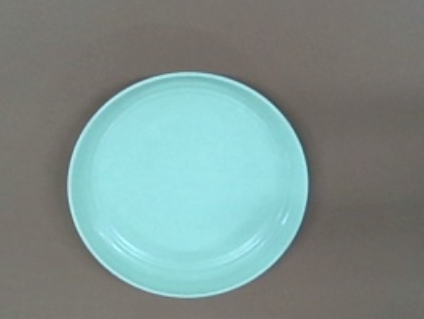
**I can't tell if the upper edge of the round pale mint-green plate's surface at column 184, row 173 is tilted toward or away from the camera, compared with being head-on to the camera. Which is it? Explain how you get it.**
Normal (right, down, forward): (0.04, 0.31, -0.95)
Result: toward the camera

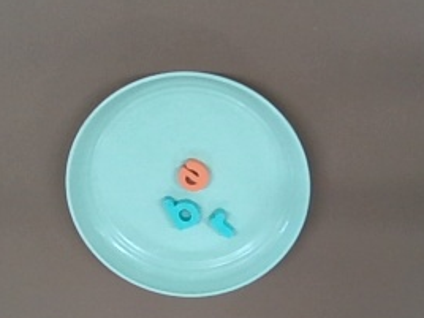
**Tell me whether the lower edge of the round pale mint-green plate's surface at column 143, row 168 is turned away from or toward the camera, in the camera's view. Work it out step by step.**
Normal (right, down, forward): (-0.03, 0.35, -0.94)
Result: away from the camera

